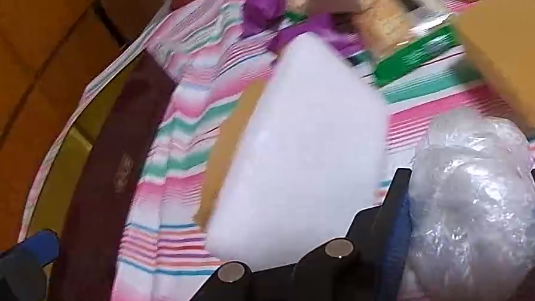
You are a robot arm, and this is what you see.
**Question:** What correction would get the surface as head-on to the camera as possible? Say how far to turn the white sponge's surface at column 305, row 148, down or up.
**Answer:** turn it 18 degrees down

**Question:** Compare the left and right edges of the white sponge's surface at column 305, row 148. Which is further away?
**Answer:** the right edge

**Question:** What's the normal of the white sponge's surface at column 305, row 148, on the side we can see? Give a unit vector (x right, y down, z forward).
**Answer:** (0.47, -0.25, -0.85)

